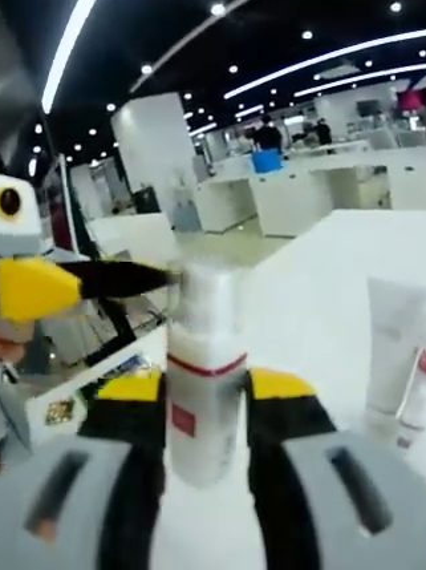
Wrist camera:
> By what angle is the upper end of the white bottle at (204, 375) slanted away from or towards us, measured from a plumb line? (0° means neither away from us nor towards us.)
7 degrees away.
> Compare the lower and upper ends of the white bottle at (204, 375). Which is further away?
Lower.
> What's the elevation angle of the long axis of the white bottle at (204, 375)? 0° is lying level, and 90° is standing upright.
66 degrees.
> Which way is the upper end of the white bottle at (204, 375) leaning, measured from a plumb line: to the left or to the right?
Right.
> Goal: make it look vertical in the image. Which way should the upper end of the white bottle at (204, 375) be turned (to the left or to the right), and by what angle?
Turn it 4 degrees left.
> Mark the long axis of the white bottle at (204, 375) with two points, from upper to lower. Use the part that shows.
(212, 262) and (196, 486)
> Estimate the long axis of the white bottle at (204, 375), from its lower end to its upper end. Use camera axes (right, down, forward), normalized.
x=0.06, y=-0.98, z=-0.20
